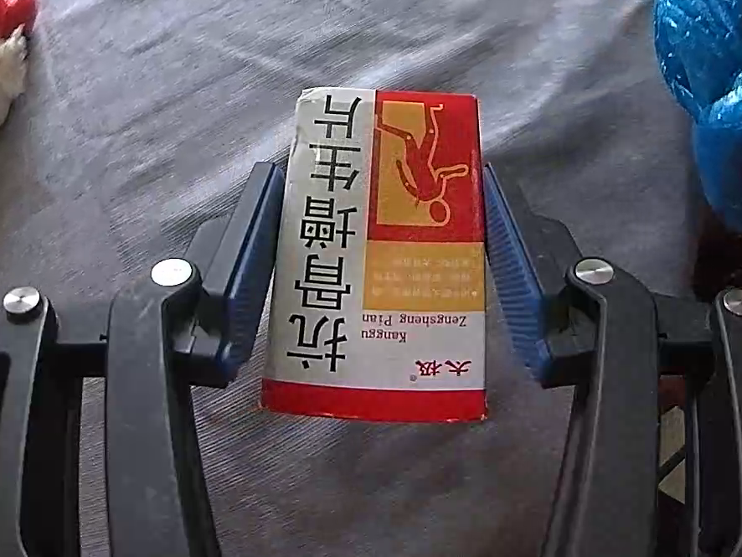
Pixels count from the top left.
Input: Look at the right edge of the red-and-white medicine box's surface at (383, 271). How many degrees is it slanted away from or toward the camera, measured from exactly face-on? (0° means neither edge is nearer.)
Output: 4° away from the camera.
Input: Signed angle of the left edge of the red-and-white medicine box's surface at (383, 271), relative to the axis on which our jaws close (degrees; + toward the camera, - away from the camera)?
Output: 2
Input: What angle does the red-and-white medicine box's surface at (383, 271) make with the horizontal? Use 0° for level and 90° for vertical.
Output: 7°.
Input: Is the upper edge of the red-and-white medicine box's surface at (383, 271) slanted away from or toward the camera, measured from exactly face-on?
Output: Away from the camera.
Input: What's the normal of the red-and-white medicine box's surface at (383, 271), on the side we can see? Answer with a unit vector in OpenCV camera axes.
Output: [0.05, -0.21, -0.98]
